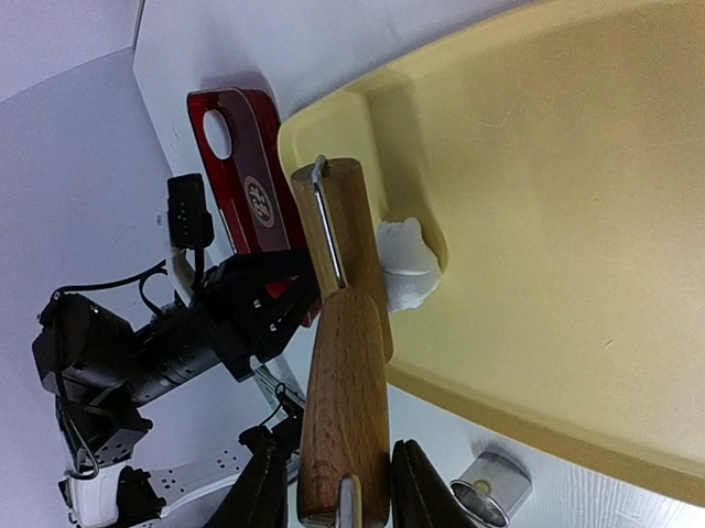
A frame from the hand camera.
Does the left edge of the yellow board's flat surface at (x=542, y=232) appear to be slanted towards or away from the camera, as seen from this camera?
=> away
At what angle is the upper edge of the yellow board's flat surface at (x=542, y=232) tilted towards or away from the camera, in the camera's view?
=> 27° towards
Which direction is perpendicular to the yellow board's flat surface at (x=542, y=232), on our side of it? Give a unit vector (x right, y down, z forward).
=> (-0.75, 0.47, -0.47)
